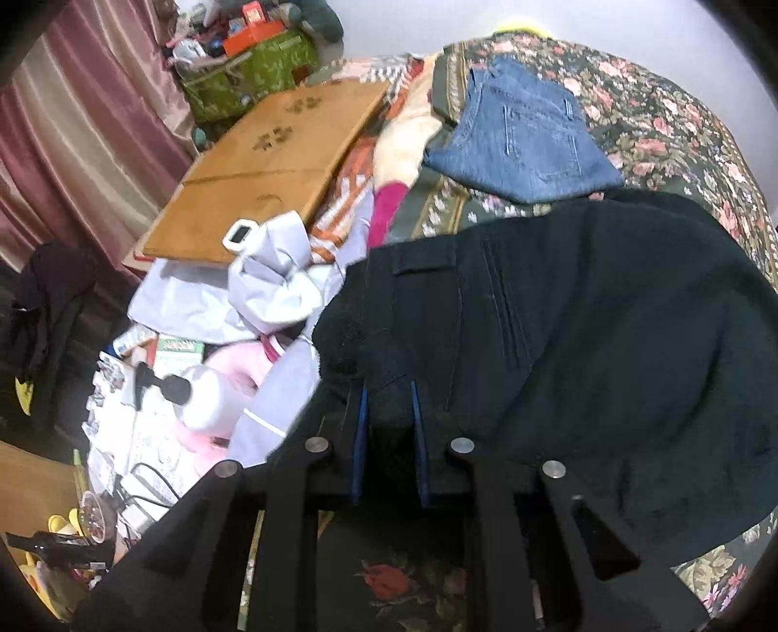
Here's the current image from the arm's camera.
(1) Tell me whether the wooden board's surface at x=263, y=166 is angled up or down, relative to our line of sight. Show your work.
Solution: Normal (right, down, forward): [-0.12, -0.41, -0.90]
Result: Up
